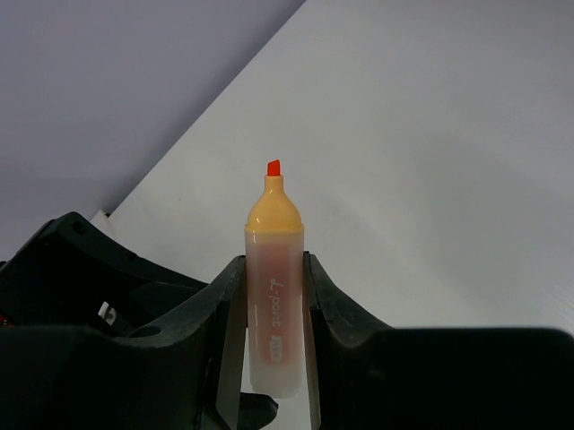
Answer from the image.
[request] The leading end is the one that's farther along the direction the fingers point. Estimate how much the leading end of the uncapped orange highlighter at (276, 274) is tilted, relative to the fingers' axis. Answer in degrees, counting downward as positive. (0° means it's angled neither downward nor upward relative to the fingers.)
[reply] -52
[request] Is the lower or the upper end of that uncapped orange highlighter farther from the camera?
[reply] Lower.
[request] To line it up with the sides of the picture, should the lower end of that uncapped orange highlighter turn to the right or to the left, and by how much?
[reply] Turn it left by 1 degree.
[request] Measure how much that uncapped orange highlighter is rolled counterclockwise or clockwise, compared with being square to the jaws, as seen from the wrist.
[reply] 0 degrees.
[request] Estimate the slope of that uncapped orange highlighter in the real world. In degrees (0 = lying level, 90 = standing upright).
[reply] 32 degrees.
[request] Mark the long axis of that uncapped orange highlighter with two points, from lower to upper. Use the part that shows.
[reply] (278, 399) and (274, 160)
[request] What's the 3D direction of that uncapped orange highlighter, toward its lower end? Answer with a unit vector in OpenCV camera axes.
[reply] (0.01, 0.98, 0.20)
